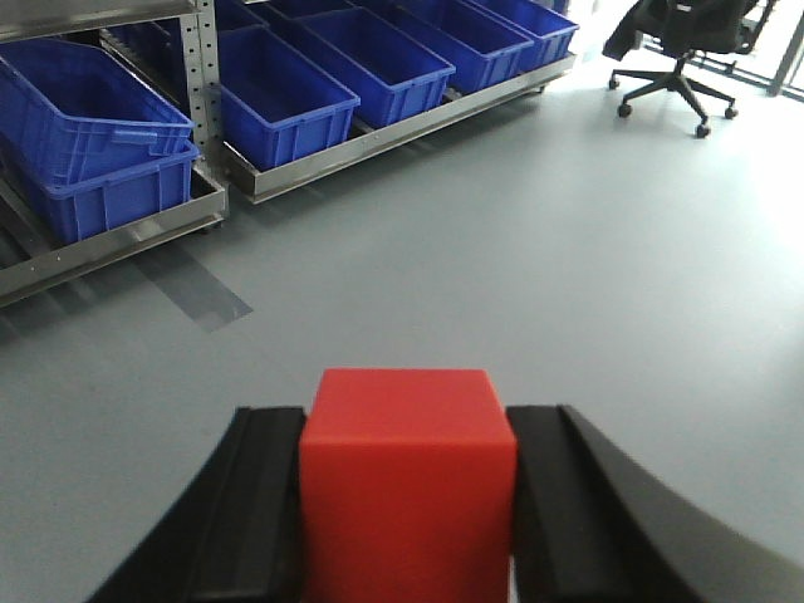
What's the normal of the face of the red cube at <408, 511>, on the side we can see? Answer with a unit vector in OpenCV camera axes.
(0.08, 0.29, -0.95)
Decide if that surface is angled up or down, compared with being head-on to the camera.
down
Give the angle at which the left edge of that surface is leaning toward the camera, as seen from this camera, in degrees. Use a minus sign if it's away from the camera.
6
